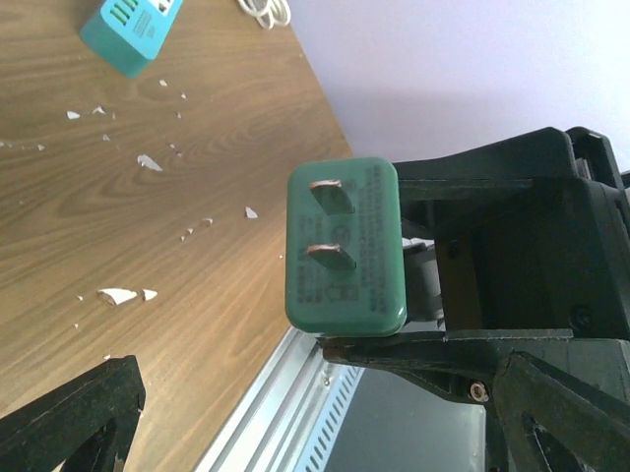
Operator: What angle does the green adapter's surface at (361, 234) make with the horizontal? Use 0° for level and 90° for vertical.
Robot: 61°.
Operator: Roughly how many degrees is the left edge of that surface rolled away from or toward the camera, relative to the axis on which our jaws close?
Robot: Away from the camera by 6°.
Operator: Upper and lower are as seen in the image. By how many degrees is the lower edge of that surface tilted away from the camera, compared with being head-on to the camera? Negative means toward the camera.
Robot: -16
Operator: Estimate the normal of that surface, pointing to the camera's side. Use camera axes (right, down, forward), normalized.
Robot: (-0.12, -0.27, -0.96)
